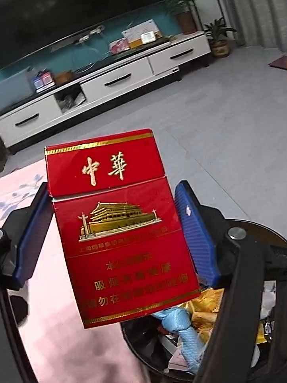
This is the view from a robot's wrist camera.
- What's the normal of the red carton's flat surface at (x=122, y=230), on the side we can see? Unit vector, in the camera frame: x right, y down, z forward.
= [0.19, -0.24, -0.95]
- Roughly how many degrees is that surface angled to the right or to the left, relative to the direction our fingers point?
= 7° right
